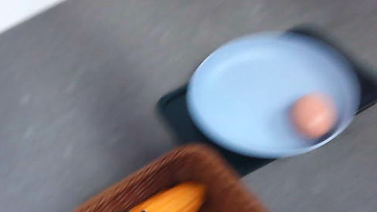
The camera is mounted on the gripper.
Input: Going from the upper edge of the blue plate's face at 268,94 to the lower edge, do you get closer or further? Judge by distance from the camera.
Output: Closer.
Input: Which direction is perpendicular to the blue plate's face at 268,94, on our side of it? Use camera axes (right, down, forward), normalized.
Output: x=-0.09, y=-0.58, z=-0.81
